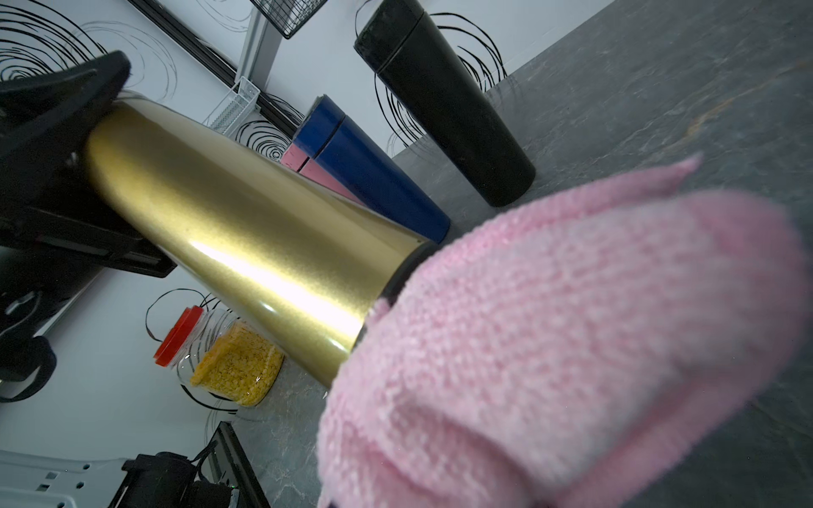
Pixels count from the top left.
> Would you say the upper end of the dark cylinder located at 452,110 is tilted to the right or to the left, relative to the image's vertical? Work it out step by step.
Ends: upper 377,7; lower 517,199
Result: left
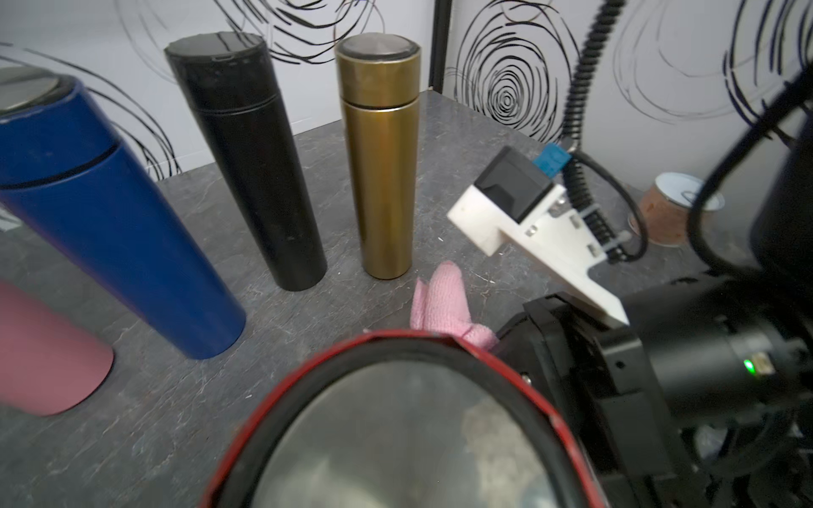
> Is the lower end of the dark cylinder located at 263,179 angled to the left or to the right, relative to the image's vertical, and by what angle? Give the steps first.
Ends: lower 304,290; upper 210,33
Result: right by 20°
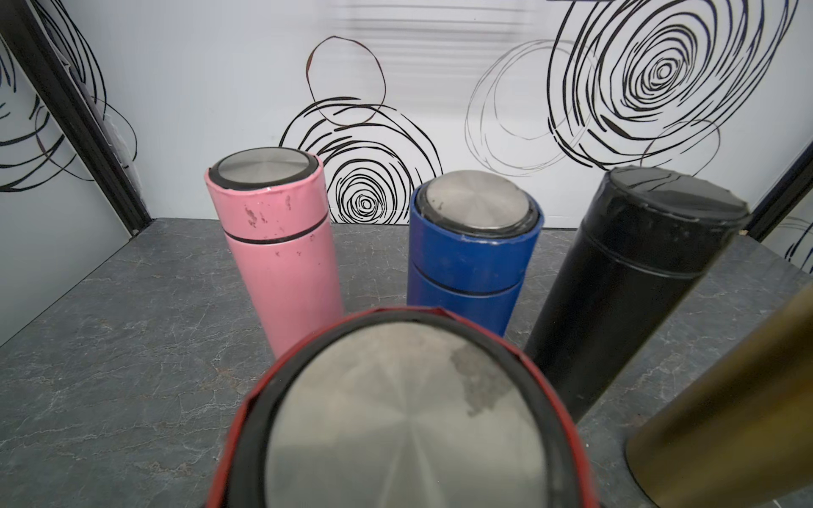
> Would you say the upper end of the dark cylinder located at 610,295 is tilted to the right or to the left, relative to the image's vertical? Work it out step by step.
Ends: upper 686,174; lower 545,397
Result: right
